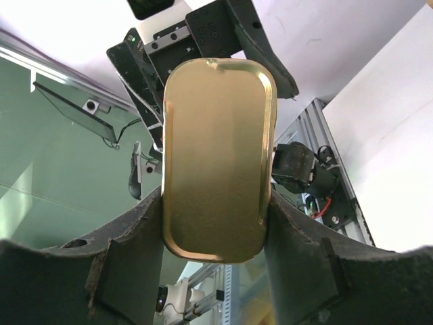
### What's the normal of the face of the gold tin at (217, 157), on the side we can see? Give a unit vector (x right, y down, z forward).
[-0.06, 0.16, -0.98]

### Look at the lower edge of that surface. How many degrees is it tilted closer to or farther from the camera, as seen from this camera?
8 deg farther from the camera

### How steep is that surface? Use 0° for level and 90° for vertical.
74 deg

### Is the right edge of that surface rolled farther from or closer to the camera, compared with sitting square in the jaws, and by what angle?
4 deg closer to the camera

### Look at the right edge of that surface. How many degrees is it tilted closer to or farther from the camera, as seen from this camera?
4 deg closer to the camera

